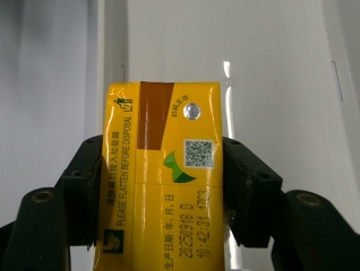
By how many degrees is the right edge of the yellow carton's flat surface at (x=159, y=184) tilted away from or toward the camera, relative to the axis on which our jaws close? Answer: Toward by 5°
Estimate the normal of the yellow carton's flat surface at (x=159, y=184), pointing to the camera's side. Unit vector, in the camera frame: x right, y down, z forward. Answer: (0.10, -0.24, -0.97)
